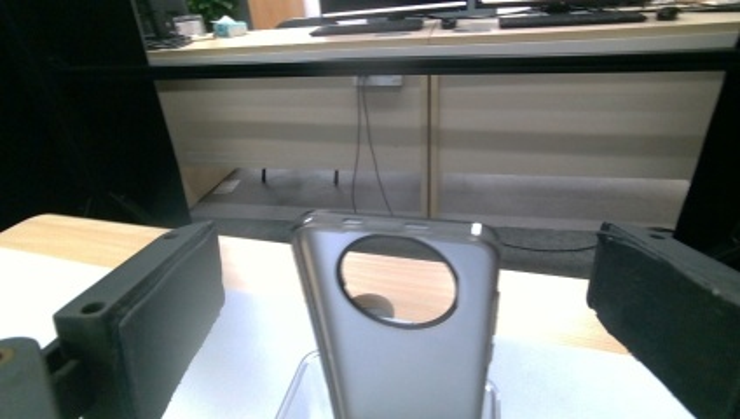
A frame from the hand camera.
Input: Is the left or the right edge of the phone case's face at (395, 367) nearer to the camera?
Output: right
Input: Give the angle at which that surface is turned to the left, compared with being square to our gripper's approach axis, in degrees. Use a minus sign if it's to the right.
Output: 13
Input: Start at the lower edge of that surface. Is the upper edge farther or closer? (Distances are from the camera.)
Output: closer
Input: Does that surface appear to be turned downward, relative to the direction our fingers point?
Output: yes
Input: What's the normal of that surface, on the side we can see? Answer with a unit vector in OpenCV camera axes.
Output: (-0.21, 0.54, -0.81)
